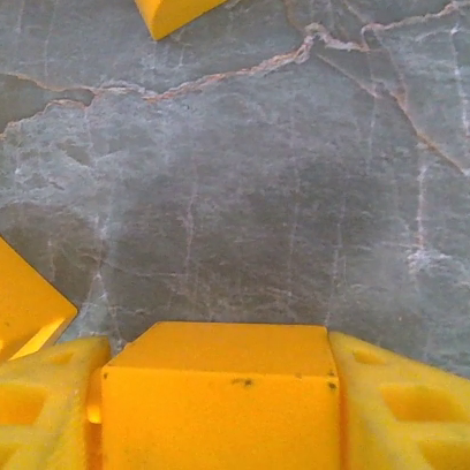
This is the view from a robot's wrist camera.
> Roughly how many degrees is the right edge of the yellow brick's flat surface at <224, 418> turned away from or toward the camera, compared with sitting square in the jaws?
toward by 7 degrees
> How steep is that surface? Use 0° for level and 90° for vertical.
5 degrees
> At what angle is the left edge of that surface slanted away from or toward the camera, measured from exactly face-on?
away by 7 degrees
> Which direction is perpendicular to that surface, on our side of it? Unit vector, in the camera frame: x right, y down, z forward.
(-0.08, 0.01, -1.00)
